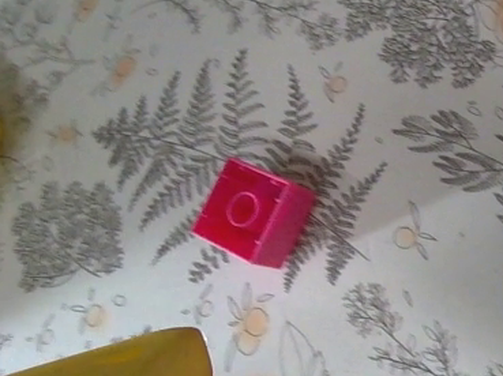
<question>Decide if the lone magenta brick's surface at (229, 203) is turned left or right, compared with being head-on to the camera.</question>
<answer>left</answer>
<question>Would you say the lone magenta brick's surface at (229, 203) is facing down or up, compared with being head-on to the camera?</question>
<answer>up</answer>
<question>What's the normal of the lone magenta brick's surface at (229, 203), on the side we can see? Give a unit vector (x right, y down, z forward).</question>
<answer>x=-0.48, y=-0.27, z=-0.84</answer>
